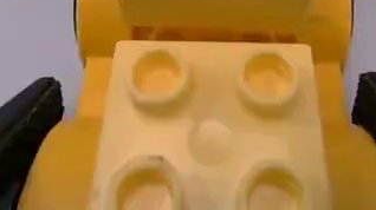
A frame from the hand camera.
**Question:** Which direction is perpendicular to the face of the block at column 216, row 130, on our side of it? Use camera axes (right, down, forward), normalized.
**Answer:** [-0.03, -0.29, -0.96]

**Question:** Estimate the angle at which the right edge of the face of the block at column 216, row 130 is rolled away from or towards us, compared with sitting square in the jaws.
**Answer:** away by 1°

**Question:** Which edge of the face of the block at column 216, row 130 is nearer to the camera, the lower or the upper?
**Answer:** lower

